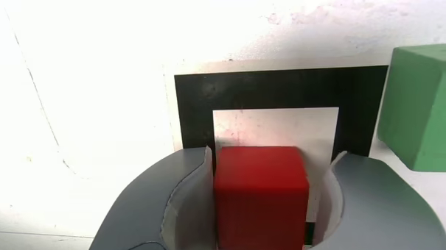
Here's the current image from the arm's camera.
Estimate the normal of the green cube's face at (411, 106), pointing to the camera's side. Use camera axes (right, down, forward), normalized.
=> x=-0.99, y=0.02, z=0.14
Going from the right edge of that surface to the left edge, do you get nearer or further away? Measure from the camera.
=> Further away.
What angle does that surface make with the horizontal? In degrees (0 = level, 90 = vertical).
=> 89°.
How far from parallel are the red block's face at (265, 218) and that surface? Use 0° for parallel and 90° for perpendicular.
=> 89°.
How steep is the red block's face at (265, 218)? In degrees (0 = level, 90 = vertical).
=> 5°.
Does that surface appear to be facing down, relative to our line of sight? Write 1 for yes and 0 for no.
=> 1
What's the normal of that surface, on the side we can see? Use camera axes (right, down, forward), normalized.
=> x=-0.11, y=0.26, z=-0.96
